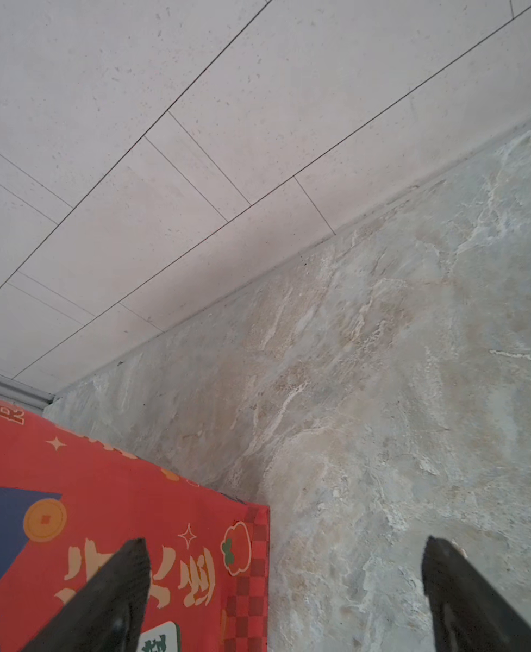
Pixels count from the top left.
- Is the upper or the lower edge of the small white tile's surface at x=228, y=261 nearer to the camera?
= the upper edge
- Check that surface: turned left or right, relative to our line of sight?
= left
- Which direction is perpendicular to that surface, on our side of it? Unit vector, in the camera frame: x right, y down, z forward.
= [-0.07, 0.78, -0.62]
